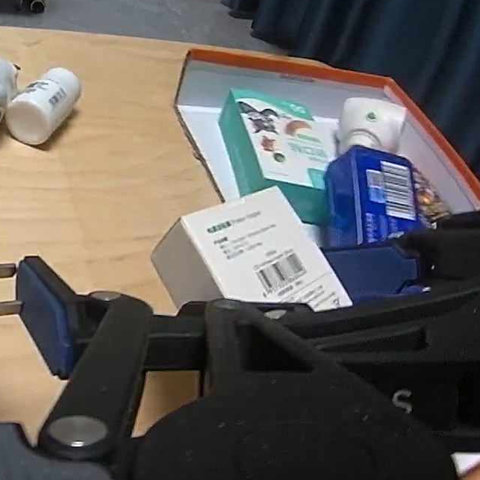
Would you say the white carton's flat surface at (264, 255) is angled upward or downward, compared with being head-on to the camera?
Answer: upward
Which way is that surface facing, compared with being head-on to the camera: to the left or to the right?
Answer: to the right
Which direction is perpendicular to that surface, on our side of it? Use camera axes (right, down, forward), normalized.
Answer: (0.54, -0.53, -0.65)
